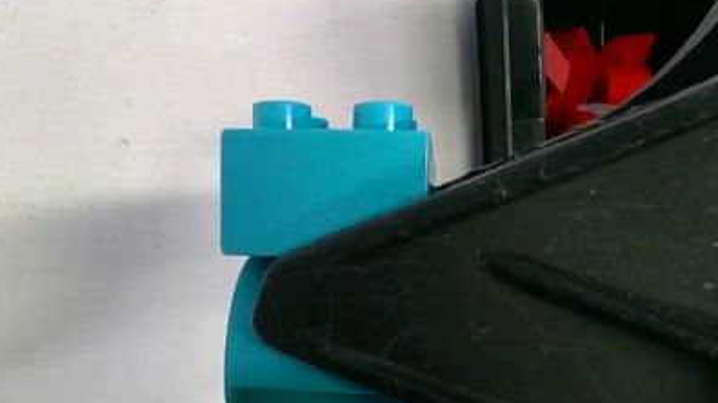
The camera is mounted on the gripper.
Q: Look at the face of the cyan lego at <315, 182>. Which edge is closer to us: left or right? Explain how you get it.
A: Normal (right, down, forward): [-0.11, 0.05, -0.99]
Result: right
